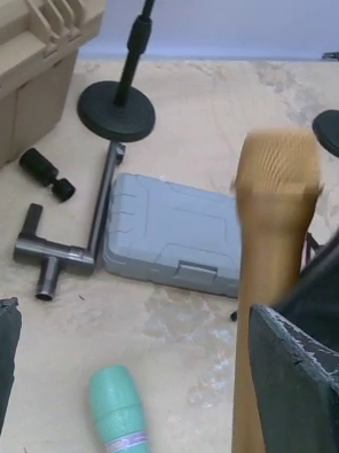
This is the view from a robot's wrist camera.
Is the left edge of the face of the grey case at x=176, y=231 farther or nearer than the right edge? nearer
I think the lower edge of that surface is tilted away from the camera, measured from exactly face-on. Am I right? no
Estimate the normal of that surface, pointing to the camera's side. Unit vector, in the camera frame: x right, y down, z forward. [0.29, -0.57, -0.77]
